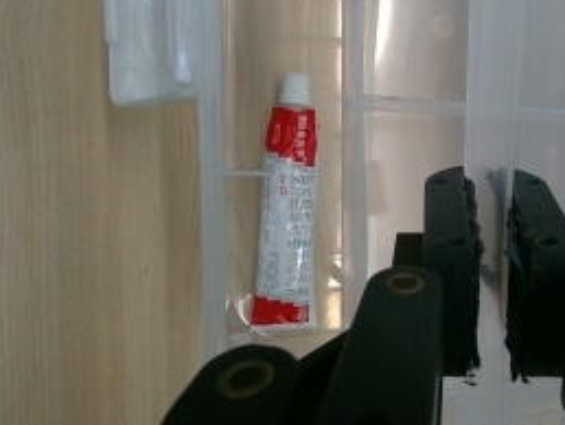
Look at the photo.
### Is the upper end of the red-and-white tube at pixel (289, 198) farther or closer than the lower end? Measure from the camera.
closer

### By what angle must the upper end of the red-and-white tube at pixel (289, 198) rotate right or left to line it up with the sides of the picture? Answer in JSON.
{"turn": "left", "degrees": 3}

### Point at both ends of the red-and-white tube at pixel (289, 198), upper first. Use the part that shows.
(295, 74) and (282, 325)

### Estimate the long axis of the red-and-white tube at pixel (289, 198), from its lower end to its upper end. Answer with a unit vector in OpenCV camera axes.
(0.03, -0.98, -0.18)

